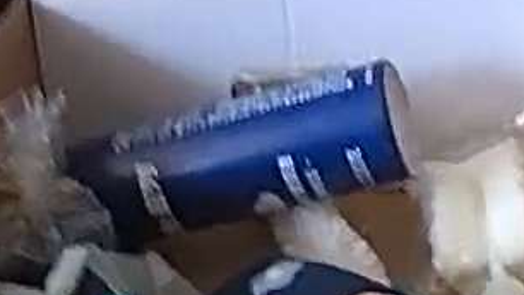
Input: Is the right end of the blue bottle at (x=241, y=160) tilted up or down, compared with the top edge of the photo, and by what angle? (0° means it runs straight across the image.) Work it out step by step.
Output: Ends: right (x=408, y=114); left (x=76, y=208)
Result: up by 16 degrees
